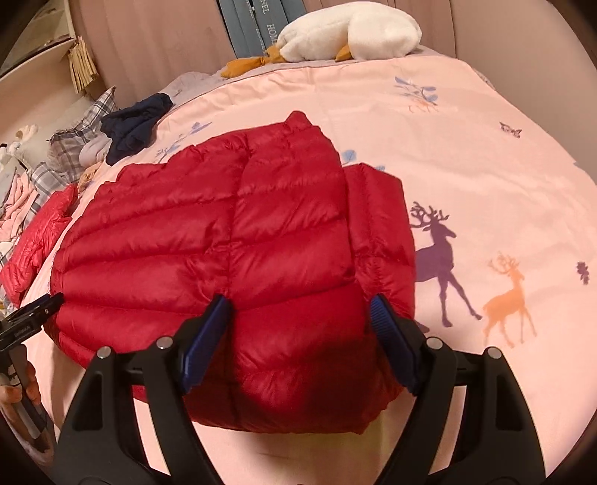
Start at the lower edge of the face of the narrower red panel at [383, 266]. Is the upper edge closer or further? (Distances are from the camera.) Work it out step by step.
Normal (right, down, forward): x=0.18, y=-0.50, z=-0.85
Result: further
